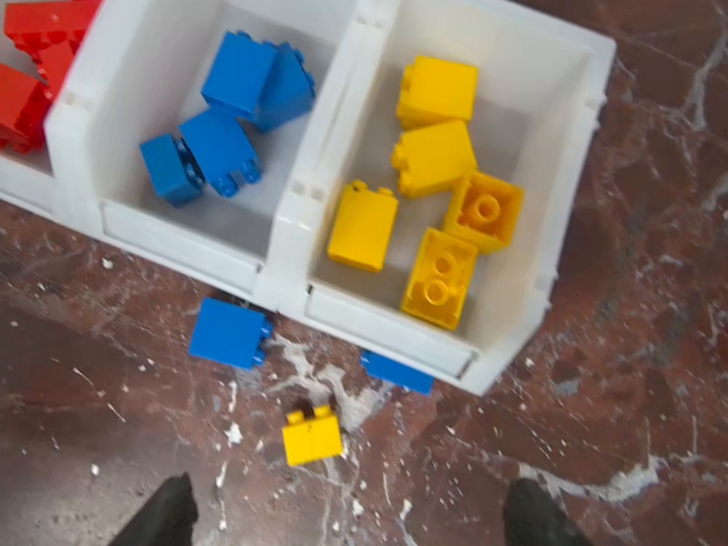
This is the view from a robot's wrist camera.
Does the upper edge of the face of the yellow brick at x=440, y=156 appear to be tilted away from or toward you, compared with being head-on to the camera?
Away.
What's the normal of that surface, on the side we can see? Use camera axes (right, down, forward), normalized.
[0.01, -0.08, -1.00]
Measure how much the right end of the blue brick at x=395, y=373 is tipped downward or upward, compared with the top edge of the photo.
Down by 22°.
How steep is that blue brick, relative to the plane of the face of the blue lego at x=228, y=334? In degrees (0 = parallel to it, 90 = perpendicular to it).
0°.
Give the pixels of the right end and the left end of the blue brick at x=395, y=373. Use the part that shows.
x=431, y=388 and x=359, y=358
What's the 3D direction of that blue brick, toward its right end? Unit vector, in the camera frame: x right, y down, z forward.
[0.94, 0.35, 0.00]
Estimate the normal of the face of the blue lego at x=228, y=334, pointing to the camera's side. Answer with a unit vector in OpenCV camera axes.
[0.04, -0.11, -0.99]
